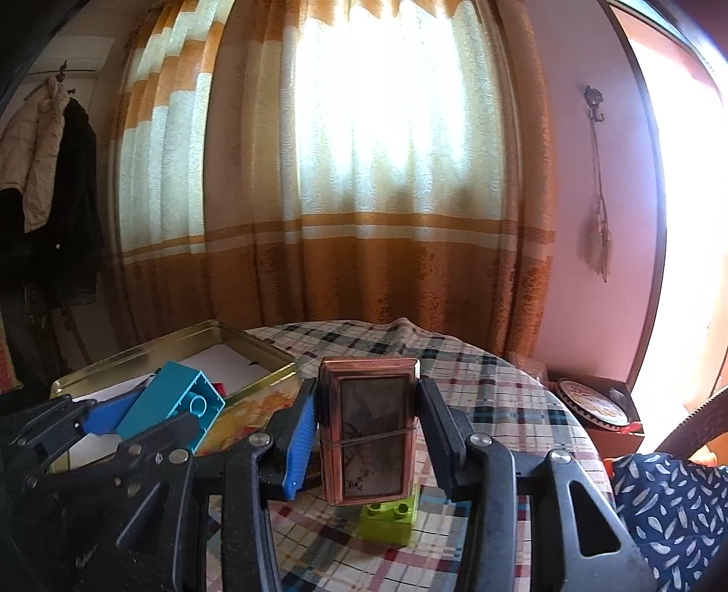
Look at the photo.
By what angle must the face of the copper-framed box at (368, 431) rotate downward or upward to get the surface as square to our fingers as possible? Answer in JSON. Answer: {"turn": "down", "degrees": 15}
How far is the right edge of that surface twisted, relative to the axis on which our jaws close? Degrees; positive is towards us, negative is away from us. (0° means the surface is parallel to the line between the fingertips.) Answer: -6
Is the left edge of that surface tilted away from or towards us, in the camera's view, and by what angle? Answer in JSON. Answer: {"direction": "towards", "degrees": 7}
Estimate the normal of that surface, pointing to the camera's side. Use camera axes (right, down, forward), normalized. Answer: (0.10, -0.07, -0.99)
